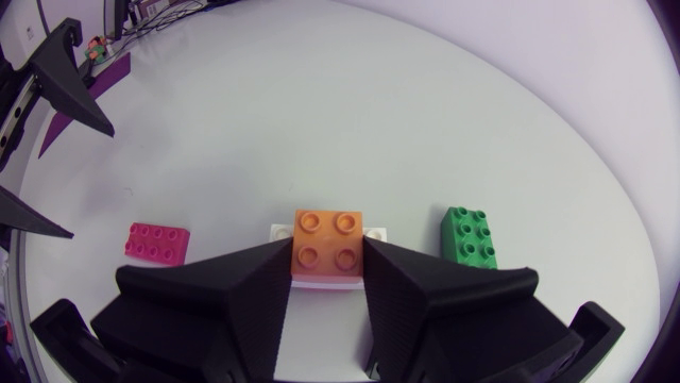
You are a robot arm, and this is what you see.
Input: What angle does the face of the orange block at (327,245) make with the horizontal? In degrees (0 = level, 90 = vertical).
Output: 5 degrees
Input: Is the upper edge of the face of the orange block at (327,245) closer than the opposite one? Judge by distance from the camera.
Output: Nope
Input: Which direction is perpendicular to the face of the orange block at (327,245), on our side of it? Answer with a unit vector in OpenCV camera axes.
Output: x=0.04, y=-0.45, z=-0.89
